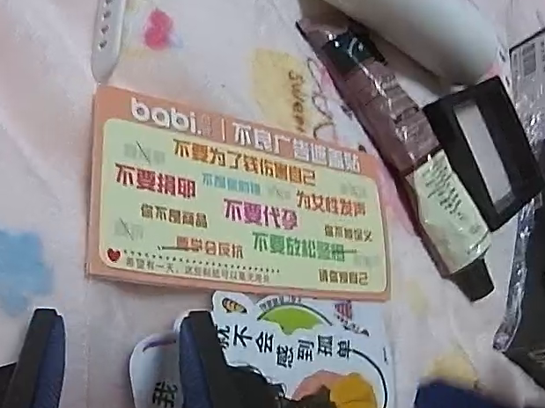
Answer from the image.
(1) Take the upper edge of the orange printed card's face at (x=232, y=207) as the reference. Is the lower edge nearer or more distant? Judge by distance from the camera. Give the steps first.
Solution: Normal (right, down, forward): [0.62, -0.32, -0.72]
Result: nearer
